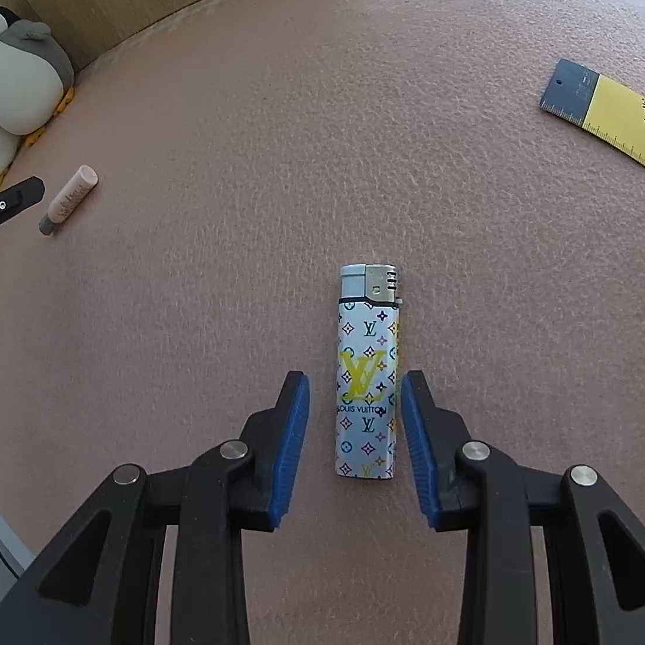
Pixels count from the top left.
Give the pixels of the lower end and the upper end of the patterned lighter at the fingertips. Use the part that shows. 361,479 and 371,263
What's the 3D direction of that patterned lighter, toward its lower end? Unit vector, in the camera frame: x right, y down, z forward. [-0.05, 1.00, -0.05]
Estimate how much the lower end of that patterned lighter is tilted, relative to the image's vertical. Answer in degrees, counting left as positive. 2
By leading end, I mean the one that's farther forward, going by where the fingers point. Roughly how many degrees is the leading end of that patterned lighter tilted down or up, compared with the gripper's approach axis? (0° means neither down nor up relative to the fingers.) 67 deg up
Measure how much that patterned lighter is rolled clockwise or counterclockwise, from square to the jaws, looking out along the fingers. 2 deg clockwise
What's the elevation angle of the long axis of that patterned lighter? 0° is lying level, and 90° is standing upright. 4 deg
